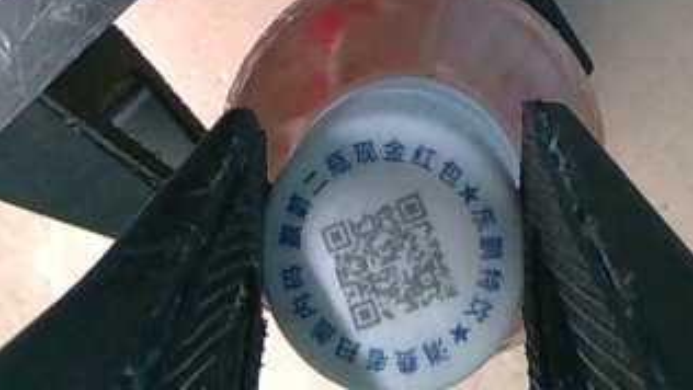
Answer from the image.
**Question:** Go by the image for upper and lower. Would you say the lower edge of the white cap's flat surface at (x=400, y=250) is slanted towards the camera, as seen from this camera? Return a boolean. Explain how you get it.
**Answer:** Normal (right, down, forward): [-0.12, 0.22, -0.97]
Result: False

